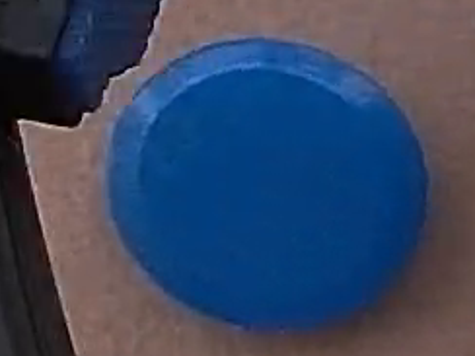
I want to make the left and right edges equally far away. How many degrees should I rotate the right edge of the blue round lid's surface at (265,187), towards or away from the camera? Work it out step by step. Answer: Normal (right, down, forward): (-0.14, 0.01, -0.99)
Result: Turn it away from the camera by 7 degrees.
